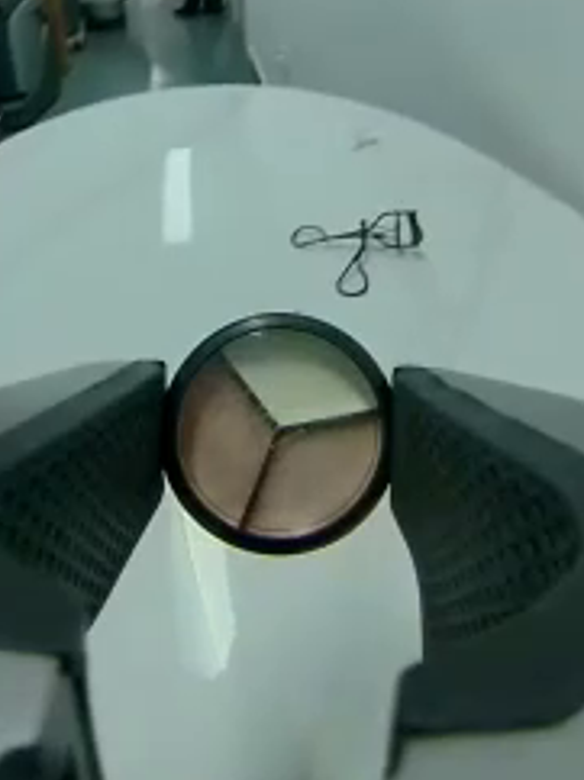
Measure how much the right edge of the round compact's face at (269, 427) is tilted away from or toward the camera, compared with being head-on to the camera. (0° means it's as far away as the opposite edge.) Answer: 2 degrees away from the camera
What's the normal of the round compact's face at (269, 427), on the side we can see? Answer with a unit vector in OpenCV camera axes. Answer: x=0.08, y=-0.19, z=-0.98
